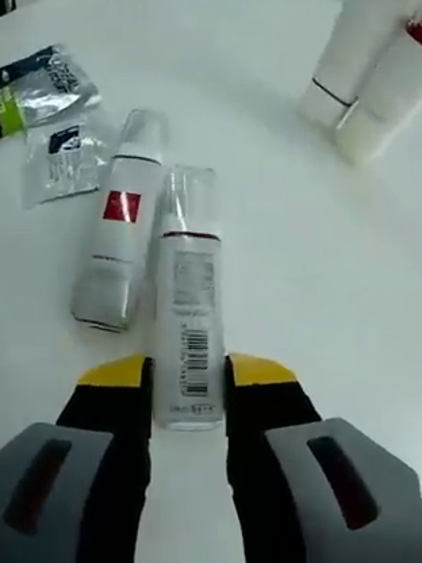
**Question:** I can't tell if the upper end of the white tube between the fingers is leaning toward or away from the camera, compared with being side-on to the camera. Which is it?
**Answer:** Away from the camera

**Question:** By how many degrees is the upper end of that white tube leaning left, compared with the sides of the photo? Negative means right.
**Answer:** -1

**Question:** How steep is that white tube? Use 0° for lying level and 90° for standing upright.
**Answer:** 3°

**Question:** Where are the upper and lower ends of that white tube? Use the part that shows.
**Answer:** x=192, y=167 and x=185, y=429

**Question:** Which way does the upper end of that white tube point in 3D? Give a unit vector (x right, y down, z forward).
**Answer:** (-0.01, -0.95, 0.32)

